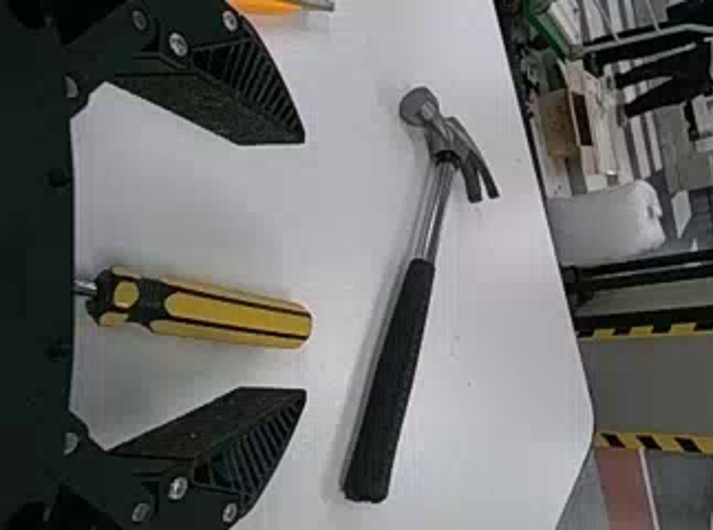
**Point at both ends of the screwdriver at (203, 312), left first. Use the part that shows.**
(71, 290) and (311, 330)

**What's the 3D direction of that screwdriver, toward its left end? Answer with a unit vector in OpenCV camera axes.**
[-0.77, -0.24, -0.59]

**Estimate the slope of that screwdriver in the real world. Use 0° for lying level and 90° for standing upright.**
5 degrees

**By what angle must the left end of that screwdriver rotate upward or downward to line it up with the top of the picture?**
turn it 9 degrees downward

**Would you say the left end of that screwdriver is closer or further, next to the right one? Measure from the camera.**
closer

